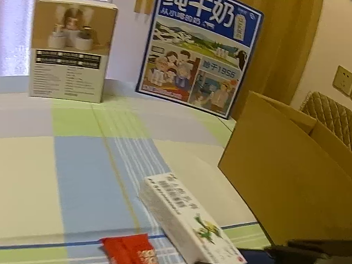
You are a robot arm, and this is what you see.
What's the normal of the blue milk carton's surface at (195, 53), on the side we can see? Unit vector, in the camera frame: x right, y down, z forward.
[0.10, 0.44, -0.89]
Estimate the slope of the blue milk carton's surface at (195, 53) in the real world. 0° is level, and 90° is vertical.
89 degrees.
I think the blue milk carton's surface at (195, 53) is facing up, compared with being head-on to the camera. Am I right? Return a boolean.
False
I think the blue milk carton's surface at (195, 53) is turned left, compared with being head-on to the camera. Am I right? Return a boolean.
False
